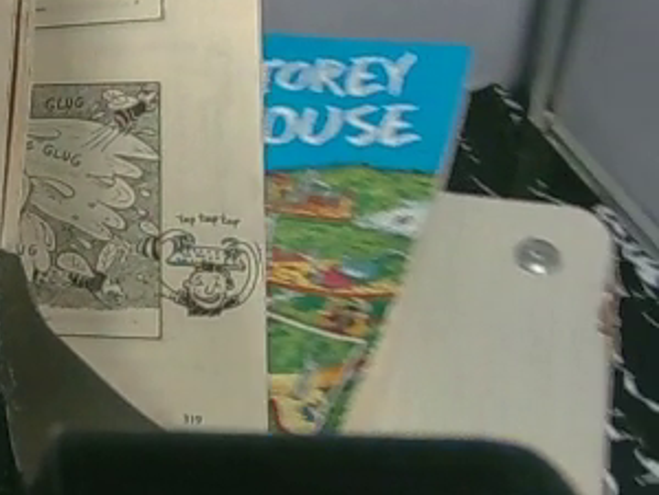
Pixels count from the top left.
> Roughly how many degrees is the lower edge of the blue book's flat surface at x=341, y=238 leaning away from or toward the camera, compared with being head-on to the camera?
Toward the camera by 27 degrees
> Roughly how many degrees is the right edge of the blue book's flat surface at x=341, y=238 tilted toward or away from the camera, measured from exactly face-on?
0 degrees
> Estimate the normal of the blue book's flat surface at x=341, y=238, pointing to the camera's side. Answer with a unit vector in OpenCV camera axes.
(-0.01, -0.45, -0.90)
